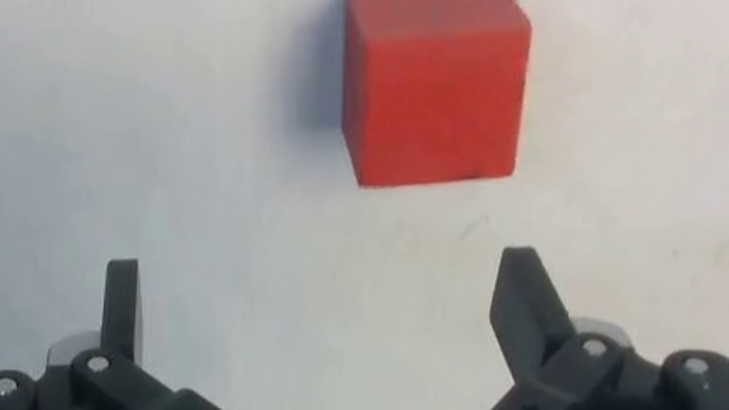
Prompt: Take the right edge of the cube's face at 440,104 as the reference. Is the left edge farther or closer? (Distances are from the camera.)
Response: Closer

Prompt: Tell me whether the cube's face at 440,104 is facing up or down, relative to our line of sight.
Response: Down

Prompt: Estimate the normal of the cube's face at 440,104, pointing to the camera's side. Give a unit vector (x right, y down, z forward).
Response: [0.09, 0.45, -0.89]

